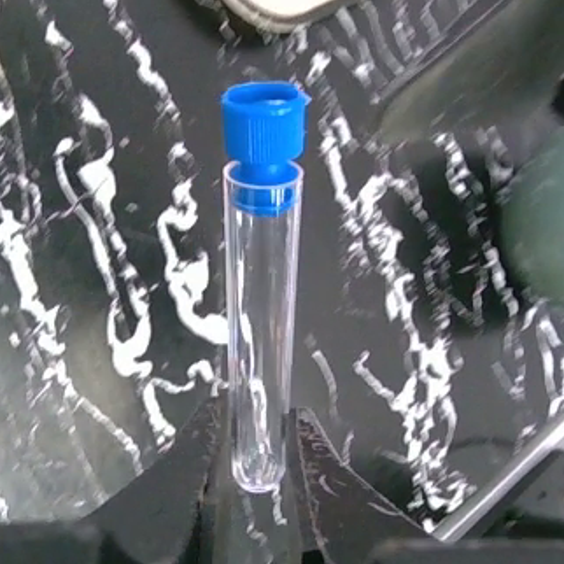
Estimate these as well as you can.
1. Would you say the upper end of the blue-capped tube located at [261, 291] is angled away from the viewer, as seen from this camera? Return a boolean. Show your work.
Ends: upper [265, 82]; lower [258, 493]
Axis, lower to upper (right, down, forward): (0.03, -0.83, -0.56)
Result: False
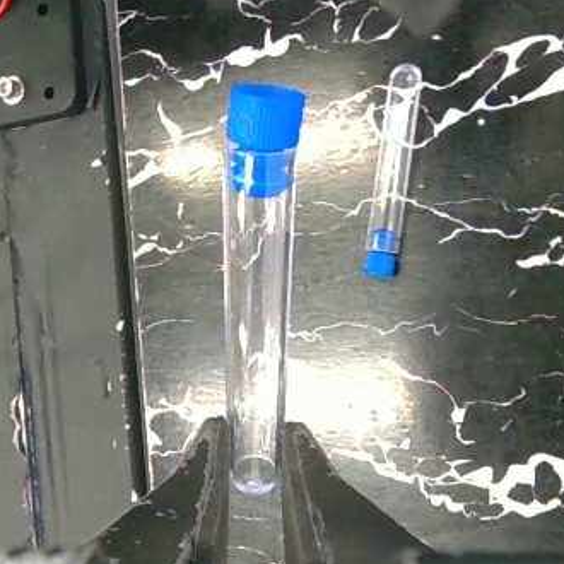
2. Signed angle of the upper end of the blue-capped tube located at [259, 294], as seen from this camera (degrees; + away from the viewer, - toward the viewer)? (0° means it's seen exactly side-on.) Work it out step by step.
Ends: upper [263, 85]; lower [255, 494]
Axis, lower to upper (right, down, forward): (0.03, -0.91, -0.42)
Result: -28
